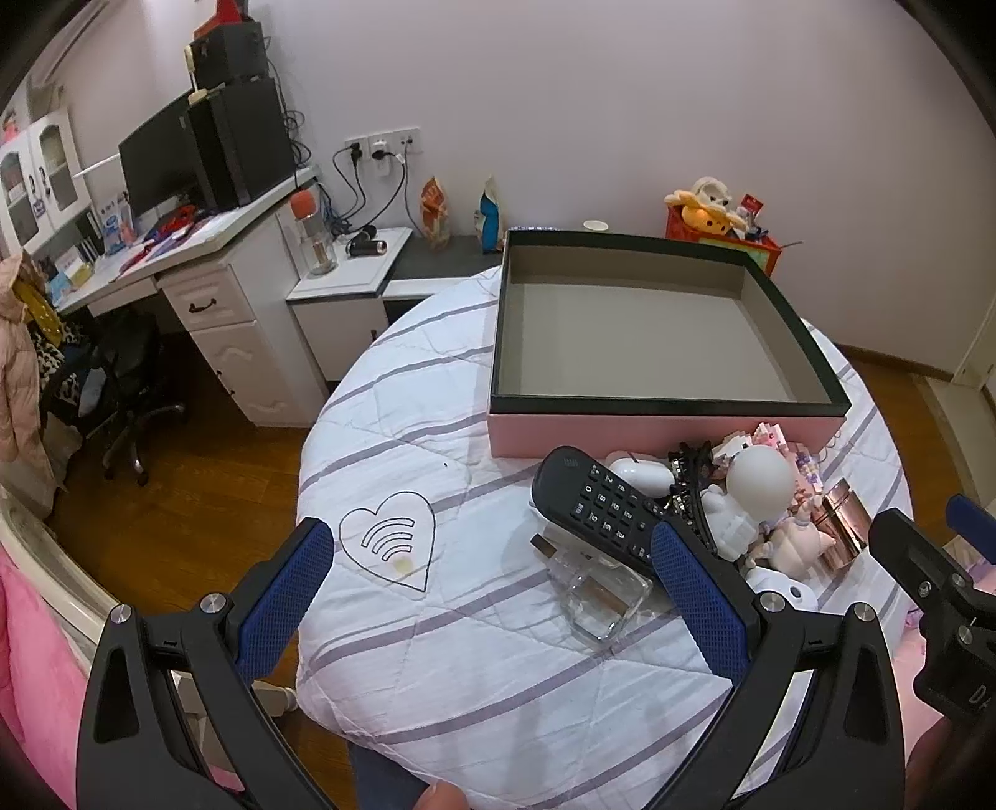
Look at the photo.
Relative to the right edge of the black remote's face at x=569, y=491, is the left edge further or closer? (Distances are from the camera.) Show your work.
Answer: Normal (right, down, forward): x=0.28, y=-0.57, z=-0.78
Result: closer
